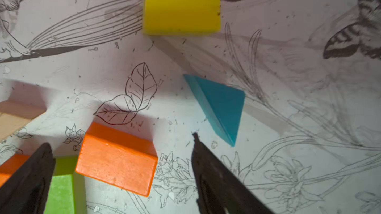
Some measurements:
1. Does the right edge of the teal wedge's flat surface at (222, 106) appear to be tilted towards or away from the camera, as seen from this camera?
Away
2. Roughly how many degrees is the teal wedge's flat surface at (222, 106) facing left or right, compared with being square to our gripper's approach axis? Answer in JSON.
{"direction": "left", "degrees": 4}
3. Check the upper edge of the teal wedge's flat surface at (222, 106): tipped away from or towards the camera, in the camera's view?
Towards
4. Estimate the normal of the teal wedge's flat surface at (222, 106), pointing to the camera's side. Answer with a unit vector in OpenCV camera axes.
x=0.29, y=0.19, z=-0.94
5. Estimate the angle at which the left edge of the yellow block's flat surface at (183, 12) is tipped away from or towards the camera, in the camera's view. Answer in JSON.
{"direction": "towards", "degrees": 17}
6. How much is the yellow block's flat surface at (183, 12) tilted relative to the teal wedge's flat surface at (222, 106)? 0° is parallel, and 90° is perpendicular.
2 degrees
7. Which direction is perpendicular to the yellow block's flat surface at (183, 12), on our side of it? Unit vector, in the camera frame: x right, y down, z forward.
x=0.32, y=0.20, z=-0.93
